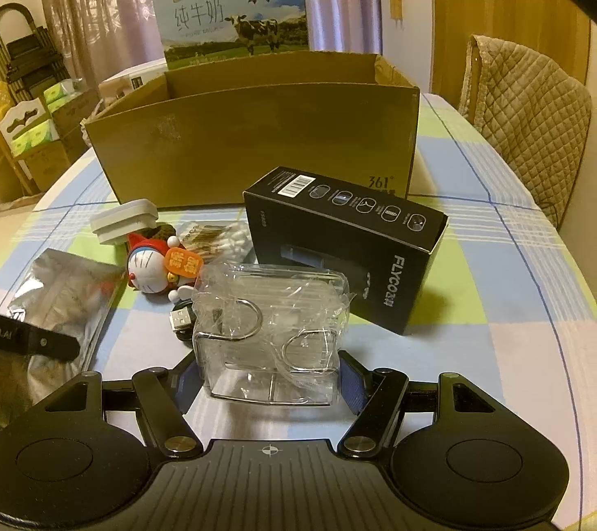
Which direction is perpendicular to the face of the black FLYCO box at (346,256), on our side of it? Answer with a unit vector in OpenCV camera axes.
(-0.52, 0.61, -0.60)
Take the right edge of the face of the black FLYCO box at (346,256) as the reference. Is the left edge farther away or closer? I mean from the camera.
Farther away.
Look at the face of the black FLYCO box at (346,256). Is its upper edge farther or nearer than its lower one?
Nearer.
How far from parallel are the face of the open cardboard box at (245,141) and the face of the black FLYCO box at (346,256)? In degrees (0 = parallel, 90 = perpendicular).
27 deg.
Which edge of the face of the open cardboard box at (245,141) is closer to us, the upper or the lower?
The upper edge.
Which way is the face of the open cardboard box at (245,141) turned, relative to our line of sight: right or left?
Left.
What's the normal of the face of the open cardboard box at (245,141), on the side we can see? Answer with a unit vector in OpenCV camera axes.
(-0.08, 0.75, -0.66)
